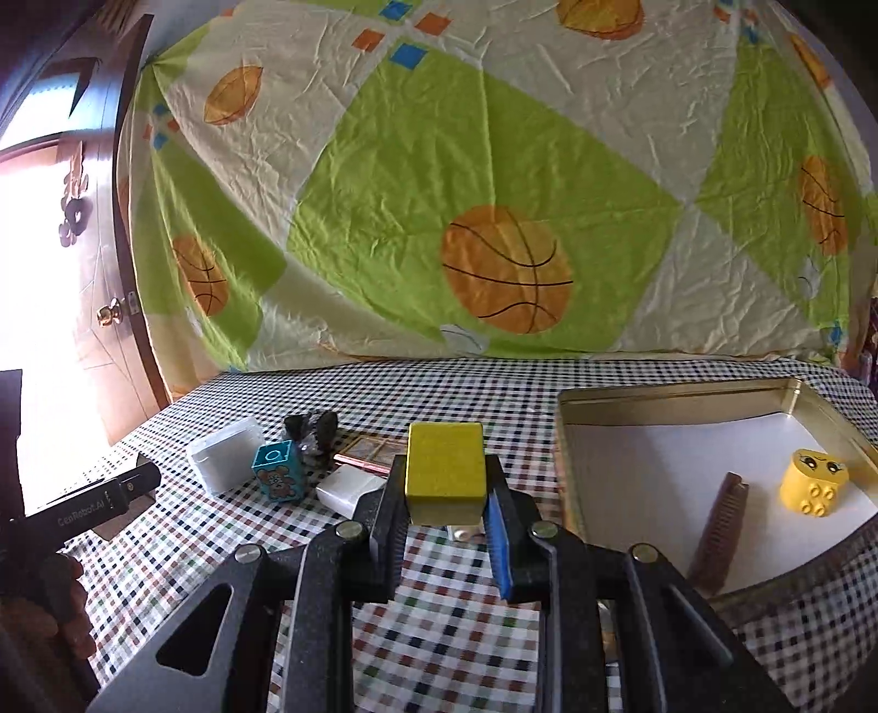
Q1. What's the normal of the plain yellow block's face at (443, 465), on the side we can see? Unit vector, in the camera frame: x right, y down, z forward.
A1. (-0.01, -0.77, -0.64)

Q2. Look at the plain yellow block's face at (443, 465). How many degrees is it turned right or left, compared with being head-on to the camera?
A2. 0 degrees.

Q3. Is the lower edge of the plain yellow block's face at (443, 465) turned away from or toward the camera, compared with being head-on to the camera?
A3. Toward the camera.

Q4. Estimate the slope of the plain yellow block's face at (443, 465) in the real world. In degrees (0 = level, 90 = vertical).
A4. 21 degrees.

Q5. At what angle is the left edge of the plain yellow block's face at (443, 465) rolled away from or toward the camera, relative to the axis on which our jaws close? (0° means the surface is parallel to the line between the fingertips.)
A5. 0 degrees.

